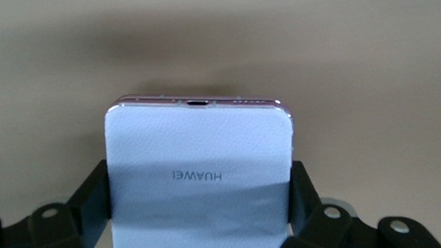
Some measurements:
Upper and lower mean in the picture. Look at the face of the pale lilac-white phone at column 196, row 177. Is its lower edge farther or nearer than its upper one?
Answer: farther
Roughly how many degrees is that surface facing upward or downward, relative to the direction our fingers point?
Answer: down by 3 degrees
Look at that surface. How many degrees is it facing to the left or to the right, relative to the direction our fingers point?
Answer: left by 1 degree
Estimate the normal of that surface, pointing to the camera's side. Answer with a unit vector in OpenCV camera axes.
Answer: x=-0.03, y=0.36, z=-0.93
